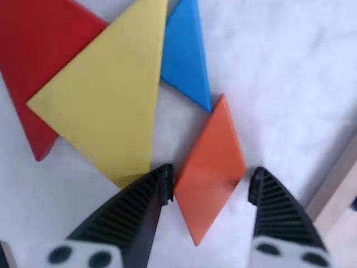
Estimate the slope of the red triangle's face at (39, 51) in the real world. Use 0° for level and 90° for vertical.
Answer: 2 degrees.
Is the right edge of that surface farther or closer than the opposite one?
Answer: Closer.
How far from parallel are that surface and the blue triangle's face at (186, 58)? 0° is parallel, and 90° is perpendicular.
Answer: 3 degrees.
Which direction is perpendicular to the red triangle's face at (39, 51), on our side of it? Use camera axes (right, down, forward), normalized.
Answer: (-0.09, 0.34, -0.94)
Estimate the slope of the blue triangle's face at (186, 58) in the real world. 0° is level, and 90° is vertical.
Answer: 2 degrees.
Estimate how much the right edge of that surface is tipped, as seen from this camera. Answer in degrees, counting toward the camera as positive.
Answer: 4
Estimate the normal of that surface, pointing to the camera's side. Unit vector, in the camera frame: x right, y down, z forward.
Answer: (-0.09, 0.39, -0.92)
